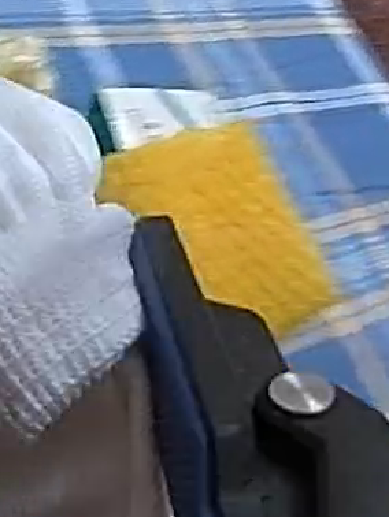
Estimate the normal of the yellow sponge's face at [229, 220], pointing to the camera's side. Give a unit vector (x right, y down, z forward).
x=0.29, y=-0.51, z=-0.81
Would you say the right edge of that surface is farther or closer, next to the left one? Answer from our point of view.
Farther.
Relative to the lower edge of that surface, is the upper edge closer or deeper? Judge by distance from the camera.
Deeper.
